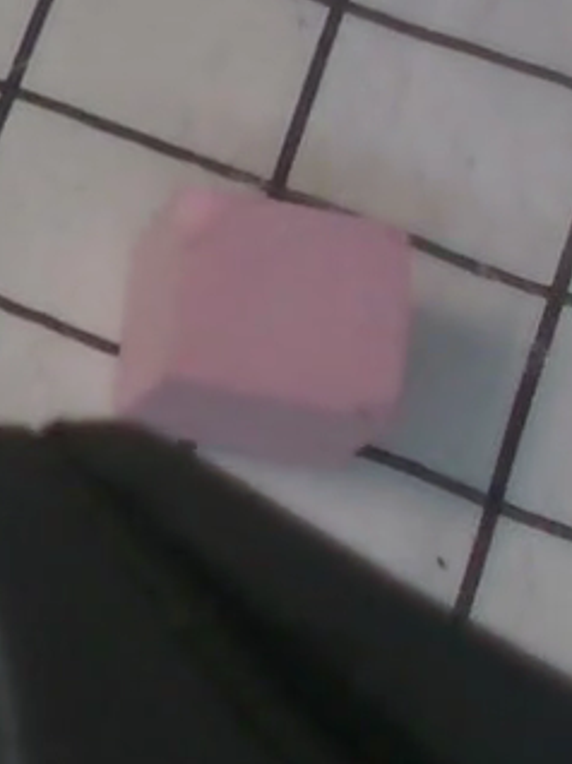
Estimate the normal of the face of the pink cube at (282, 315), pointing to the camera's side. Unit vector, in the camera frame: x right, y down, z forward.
x=0.31, y=-0.24, z=-0.92
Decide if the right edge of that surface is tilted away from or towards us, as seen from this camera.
away
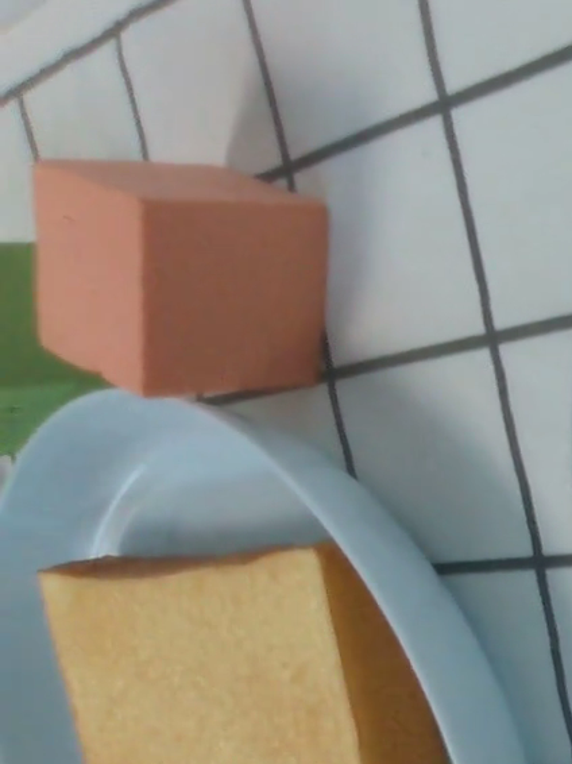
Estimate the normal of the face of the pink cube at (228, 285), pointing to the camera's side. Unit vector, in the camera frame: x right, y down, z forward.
x=0.49, y=0.28, z=-0.83
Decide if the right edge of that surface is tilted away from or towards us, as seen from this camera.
away
